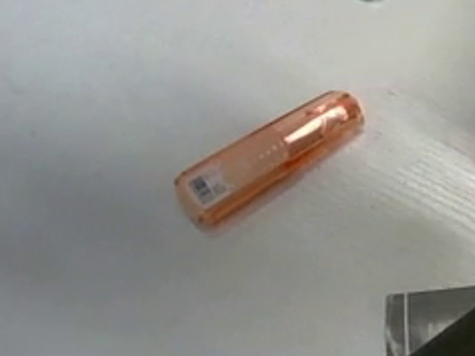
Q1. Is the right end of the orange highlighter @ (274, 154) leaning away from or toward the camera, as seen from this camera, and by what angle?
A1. away from the camera by 3 degrees

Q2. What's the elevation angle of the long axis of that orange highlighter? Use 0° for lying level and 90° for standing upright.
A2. 5 degrees

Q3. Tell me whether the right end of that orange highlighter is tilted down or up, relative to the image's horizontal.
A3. up

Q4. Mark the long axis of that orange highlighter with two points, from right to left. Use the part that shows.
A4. (359, 105) and (182, 206)

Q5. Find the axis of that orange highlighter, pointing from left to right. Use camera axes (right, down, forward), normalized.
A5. (0.85, -0.53, 0.01)

